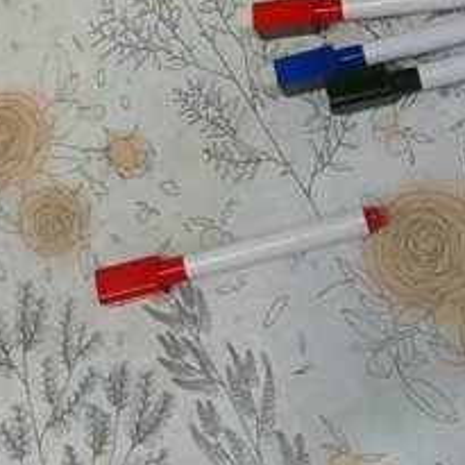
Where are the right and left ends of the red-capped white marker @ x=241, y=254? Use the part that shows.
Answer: x=384, y=216 and x=96, y=291
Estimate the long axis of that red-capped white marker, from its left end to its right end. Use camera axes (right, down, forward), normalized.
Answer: [0.95, -0.25, -0.18]
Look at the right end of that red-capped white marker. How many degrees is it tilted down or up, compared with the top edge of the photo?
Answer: 15 degrees up
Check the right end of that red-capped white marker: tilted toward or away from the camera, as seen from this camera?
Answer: toward
